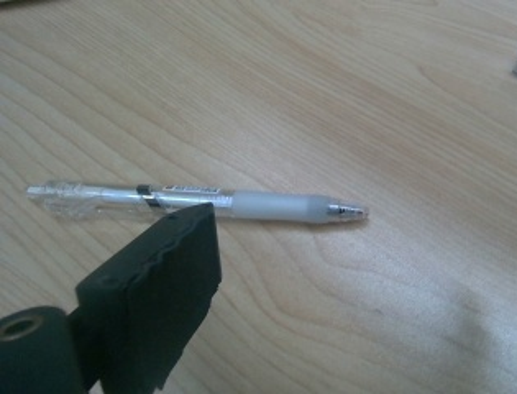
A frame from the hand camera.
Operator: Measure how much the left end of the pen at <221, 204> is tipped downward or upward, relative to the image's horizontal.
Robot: 3° upward
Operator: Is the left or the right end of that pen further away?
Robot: the left end
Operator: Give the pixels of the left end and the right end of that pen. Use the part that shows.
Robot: <26, 194> and <368, 211>
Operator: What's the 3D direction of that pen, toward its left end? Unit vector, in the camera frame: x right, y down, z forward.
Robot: [-0.94, -0.04, 0.33]
